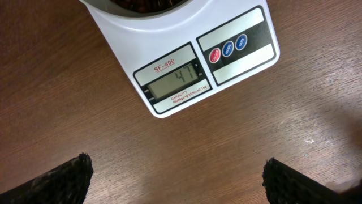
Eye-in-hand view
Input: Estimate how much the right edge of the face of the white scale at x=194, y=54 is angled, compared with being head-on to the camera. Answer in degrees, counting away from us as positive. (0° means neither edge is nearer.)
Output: 6
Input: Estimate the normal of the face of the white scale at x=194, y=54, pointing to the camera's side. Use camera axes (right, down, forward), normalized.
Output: x=0.03, y=0.37, z=-0.93
